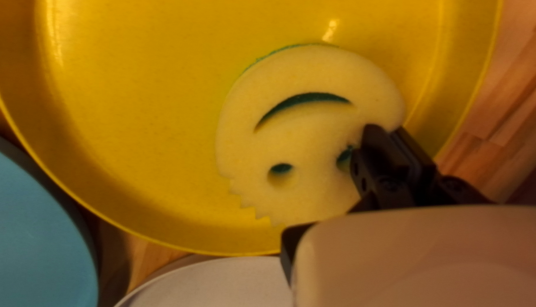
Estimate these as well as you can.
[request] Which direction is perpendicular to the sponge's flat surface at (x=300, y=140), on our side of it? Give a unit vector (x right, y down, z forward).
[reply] [0.05, 0.43, -0.90]
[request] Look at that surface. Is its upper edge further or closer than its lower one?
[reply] Closer
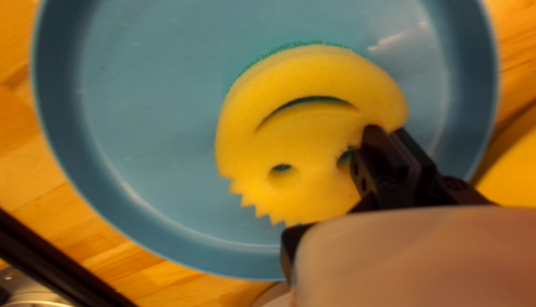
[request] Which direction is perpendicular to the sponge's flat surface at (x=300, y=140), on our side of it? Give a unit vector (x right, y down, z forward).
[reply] [0.02, 0.56, -0.83]
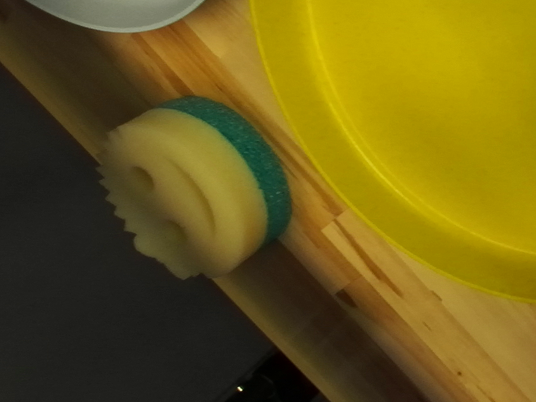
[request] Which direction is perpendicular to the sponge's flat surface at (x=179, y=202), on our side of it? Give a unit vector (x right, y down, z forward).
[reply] [-0.64, 0.47, -0.60]
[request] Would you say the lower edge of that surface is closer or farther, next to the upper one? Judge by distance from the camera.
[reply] Farther
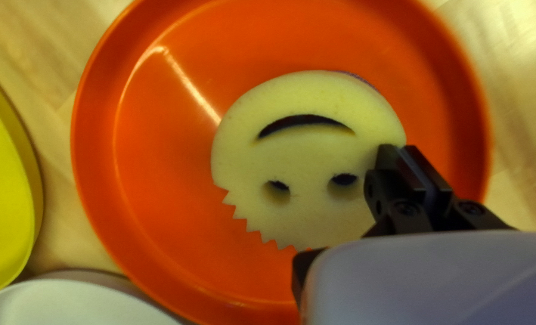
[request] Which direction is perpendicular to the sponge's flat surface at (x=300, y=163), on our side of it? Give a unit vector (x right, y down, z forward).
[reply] [-0.11, 0.48, -0.87]
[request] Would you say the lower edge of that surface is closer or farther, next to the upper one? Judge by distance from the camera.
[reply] Farther
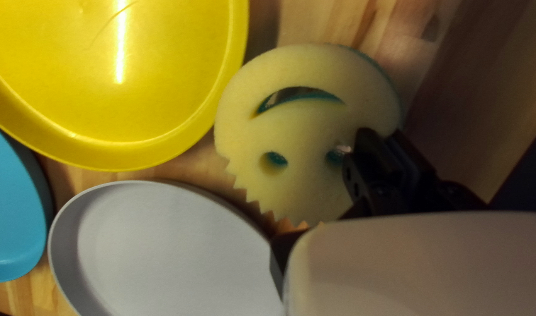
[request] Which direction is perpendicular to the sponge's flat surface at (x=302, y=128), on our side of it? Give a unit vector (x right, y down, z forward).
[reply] [-0.17, 0.38, -0.91]
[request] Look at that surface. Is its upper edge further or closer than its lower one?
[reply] Closer
